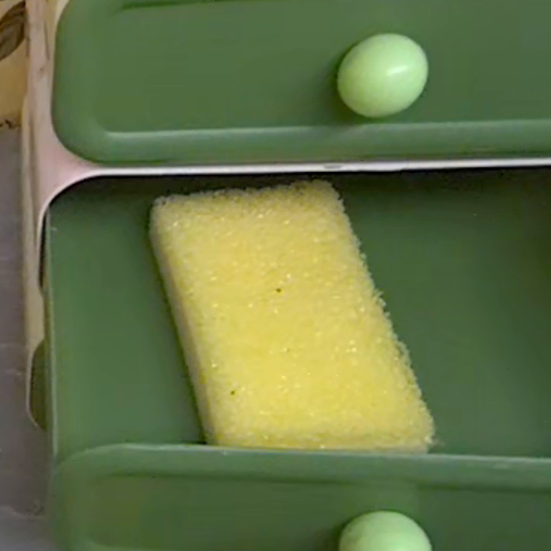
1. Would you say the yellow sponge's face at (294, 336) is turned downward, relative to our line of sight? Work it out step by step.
Normal (right, down, forward): x=0.15, y=-0.74, z=-0.66
Result: no
